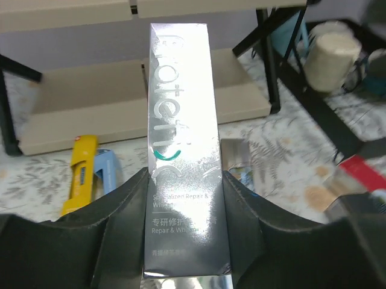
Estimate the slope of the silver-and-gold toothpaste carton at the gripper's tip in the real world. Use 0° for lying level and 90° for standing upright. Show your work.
Ends: lower (187, 276); upper (180, 23)
Axis, upper to lower (right, down, forward): (0.04, 0.92, -0.39)
Up: (0.01, -0.65, -0.76)
Result: 17°
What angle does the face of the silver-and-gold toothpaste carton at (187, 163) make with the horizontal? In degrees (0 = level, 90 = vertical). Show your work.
Normal (right, down, forward): (0.08, -0.39, -0.92)
Up: (0.01, -0.65, -0.76)
Result: 17°
